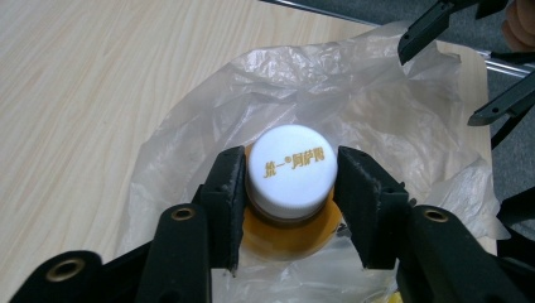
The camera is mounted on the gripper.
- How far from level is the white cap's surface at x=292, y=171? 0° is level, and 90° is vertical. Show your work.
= Normal (right, down, forward): (0.04, -0.34, -0.94)
Up: (0.02, -0.37, -0.93)
Result: 2 deg.
